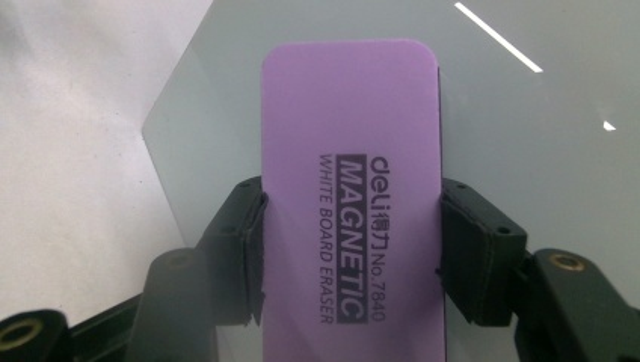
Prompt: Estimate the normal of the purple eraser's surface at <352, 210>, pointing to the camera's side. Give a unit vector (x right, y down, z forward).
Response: x=-0.10, y=-0.03, z=-0.99

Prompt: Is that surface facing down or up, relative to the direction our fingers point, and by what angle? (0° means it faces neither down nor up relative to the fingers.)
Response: 20° up

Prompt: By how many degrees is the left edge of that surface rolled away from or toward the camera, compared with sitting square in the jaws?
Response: 6° away from the camera

